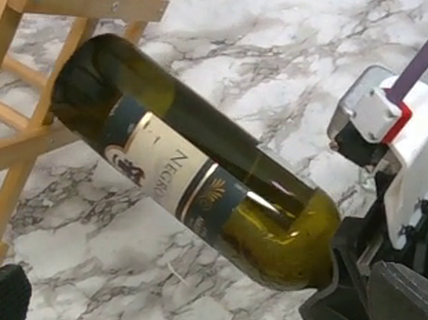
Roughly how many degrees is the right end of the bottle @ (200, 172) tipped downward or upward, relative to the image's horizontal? downward by 38 degrees
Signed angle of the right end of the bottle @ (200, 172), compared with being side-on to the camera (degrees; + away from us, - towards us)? -7
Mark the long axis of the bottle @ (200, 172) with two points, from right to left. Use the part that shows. (333, 276) and (63, 64)
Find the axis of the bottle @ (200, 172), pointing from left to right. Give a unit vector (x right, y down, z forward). (0.78, 0.61, -0.11)
